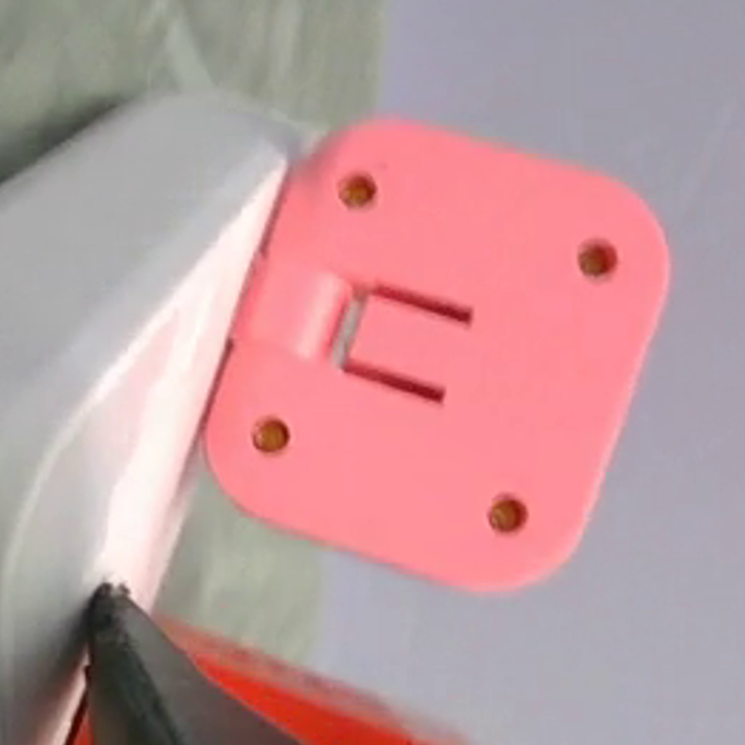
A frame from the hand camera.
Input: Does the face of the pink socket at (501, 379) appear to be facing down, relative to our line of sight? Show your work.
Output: Normal (right, down, forward): (0.03, -0.21, -0.98)
Result: No.
